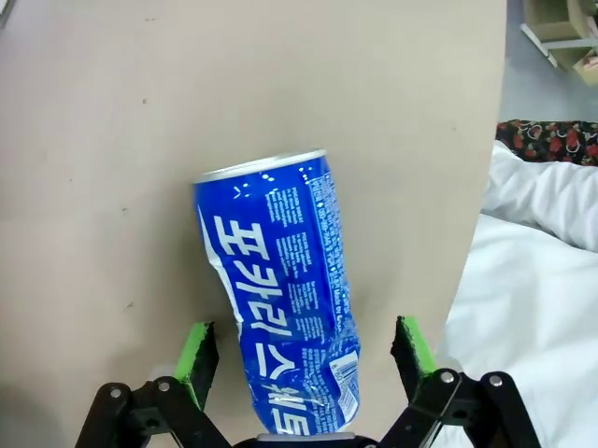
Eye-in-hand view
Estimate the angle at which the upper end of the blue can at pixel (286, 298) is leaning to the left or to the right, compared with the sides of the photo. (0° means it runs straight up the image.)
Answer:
13 degrees left
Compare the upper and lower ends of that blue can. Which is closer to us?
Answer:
Upper
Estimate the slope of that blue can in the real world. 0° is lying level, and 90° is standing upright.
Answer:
1 degree
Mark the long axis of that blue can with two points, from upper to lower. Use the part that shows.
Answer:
(255, 161) and (320, 435)
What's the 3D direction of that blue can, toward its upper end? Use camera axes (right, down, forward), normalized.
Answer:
(-0.18, -0.94, -0.29)
